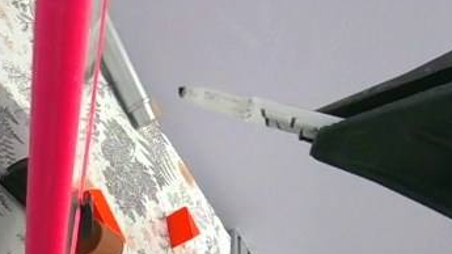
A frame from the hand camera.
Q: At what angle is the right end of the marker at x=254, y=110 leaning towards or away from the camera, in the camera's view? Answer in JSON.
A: {"direction": "away", "degrees": 14}
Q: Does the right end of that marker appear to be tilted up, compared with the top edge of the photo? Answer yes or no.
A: No
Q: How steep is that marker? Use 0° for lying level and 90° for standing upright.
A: 39°
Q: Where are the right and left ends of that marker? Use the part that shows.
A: x=336, y=131 and x=178, y=90
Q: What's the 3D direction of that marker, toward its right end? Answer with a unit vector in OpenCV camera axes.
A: x=0.94, y=0.28, z=0.21
